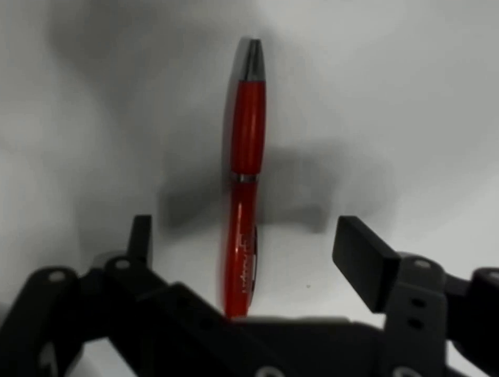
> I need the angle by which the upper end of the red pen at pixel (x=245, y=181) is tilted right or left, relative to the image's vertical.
Right by 4°
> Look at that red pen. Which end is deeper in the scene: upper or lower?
The lower end
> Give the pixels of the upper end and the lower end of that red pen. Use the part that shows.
(x=256, y=39) and (x=235, y=318)
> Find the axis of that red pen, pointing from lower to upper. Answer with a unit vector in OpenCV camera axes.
[0.07, -0.94, -0.32]
